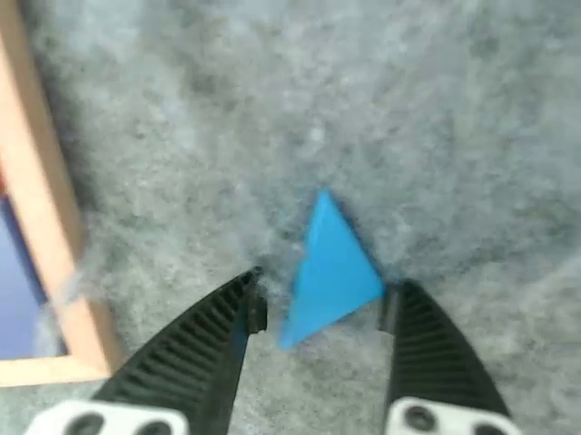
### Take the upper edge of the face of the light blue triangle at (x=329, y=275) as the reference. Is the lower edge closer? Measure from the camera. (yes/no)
no

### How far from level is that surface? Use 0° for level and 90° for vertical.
3 deg

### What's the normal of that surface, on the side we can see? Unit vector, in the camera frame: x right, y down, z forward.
[0.01, 0.40, -0.92]

